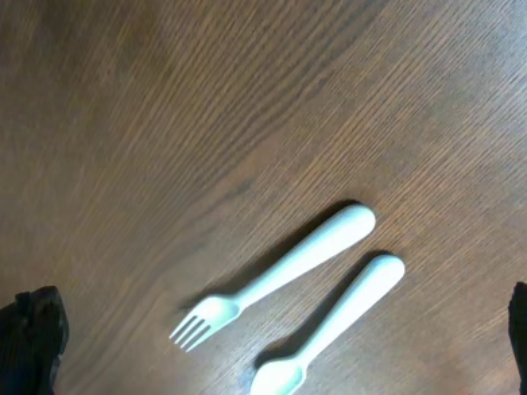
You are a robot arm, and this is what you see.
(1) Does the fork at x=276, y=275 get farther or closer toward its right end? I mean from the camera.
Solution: Closer
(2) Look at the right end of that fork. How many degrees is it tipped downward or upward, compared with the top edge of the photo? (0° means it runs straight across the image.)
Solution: 33 degrees upward
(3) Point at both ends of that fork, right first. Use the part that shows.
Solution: x=372, y=212 and x=173, y=343
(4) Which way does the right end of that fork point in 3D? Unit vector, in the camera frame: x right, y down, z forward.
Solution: [0.71, -0.54, -0.45]
